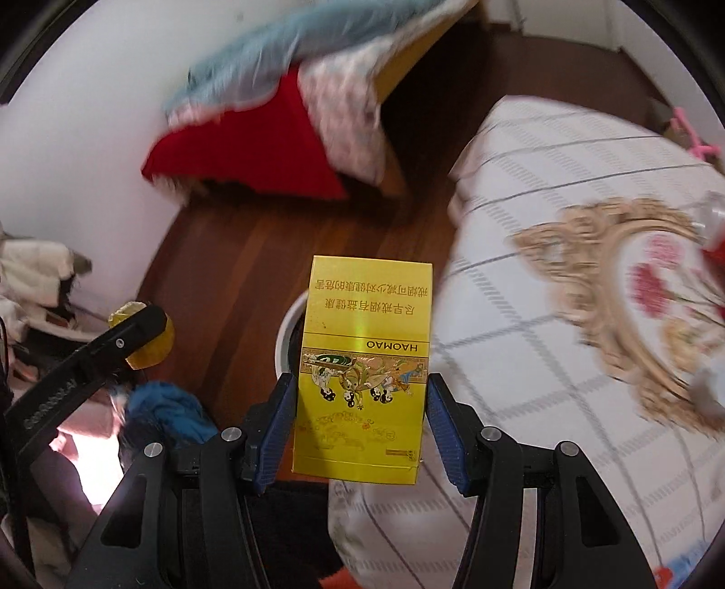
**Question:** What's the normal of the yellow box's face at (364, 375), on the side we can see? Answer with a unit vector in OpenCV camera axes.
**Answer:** x=-0.08, y=-0.29, z=-0.95

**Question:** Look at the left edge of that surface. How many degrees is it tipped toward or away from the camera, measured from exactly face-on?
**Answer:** 4° away from the camera.

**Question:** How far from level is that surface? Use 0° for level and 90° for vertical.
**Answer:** 20°.

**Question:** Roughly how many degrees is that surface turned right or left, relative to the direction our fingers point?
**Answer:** 6° left.

